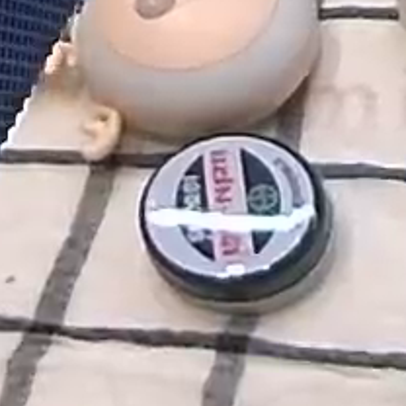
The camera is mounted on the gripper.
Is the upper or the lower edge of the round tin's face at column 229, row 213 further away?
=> The upper edge
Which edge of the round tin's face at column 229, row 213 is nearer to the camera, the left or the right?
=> The right edge
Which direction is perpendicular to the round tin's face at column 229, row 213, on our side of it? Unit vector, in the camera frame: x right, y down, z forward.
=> (-0.24, -0.50, -0.83)
